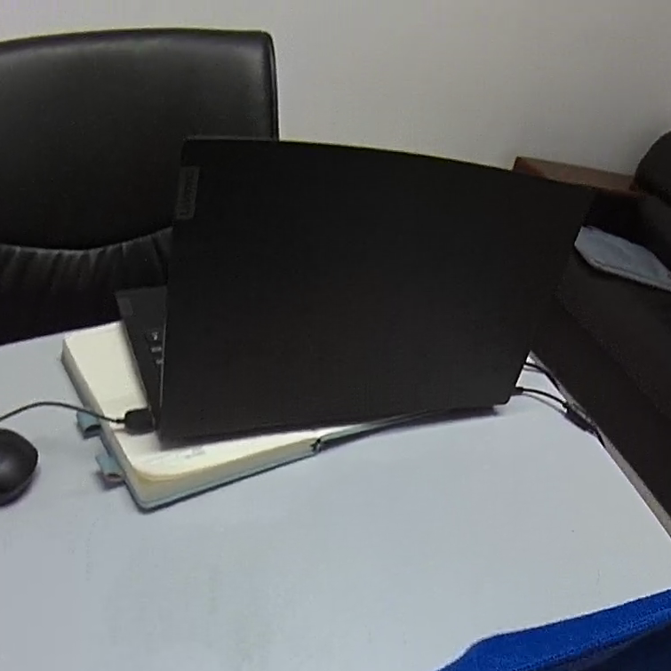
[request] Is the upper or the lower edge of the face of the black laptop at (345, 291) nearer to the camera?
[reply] Upper
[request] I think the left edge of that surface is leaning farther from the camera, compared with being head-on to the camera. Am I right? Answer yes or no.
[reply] No
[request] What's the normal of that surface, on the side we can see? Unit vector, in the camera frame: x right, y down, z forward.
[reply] [0.40, 0.53, -0.75]
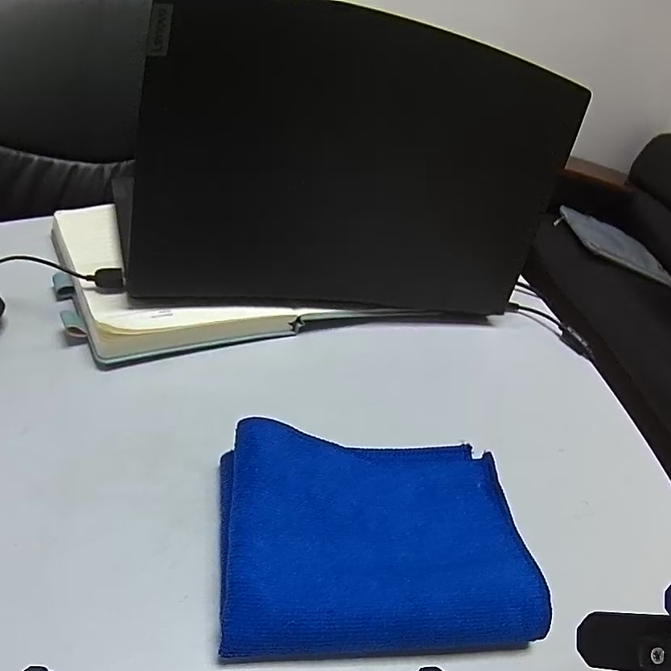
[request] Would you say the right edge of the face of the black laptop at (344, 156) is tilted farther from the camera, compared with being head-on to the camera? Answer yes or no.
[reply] Yes
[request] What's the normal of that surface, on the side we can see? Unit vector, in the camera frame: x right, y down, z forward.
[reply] [0.33, 0.59, -0.74]
